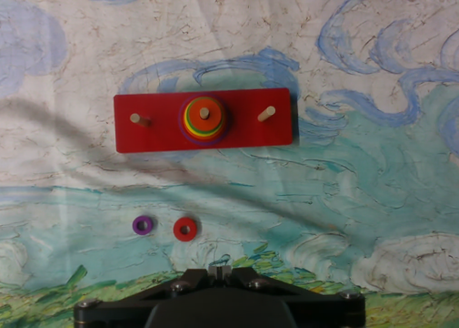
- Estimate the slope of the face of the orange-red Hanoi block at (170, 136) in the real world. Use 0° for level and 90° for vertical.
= 0°
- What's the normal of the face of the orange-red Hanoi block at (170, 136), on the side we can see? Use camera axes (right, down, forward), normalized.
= x=0.06, y=-0.02, z=-1.00
